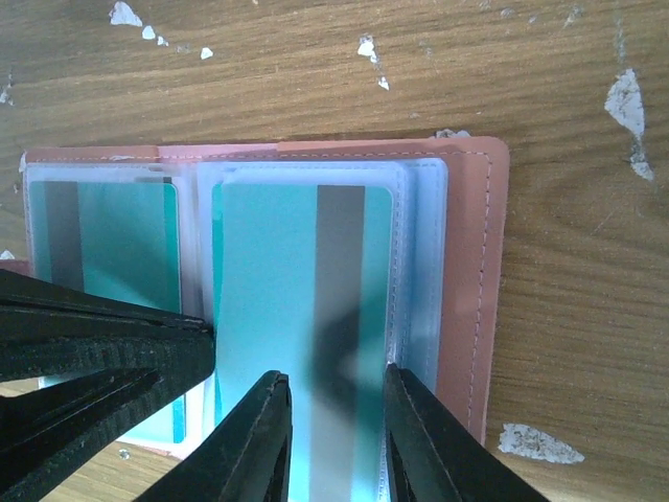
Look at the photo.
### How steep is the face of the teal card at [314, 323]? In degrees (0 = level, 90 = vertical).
1 deg

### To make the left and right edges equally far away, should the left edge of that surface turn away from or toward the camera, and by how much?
turn it 26 deg toward the camera

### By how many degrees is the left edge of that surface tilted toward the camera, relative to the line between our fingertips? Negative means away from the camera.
-22

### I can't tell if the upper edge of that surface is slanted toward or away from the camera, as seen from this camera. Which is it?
toward the camera

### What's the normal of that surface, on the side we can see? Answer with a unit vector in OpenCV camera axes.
[-0.38, 0.10, -0.92]

